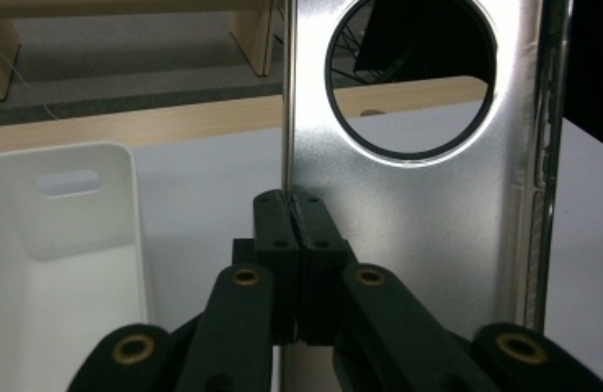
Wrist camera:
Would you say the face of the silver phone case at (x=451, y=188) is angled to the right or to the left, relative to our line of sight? Right.
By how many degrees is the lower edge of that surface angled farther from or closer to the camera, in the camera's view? Farther by 1°.
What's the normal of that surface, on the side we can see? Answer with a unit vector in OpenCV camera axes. (0.07, 0.04, -1.00)
